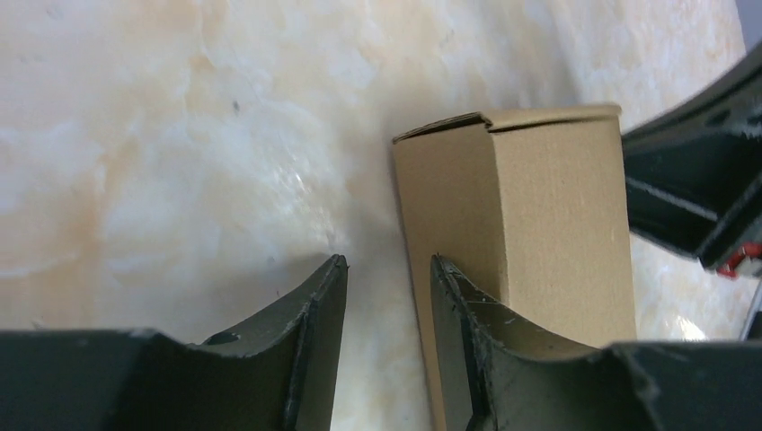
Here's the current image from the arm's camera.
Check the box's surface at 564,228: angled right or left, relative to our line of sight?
right
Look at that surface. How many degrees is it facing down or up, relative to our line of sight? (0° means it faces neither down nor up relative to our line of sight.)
down by 5 deg
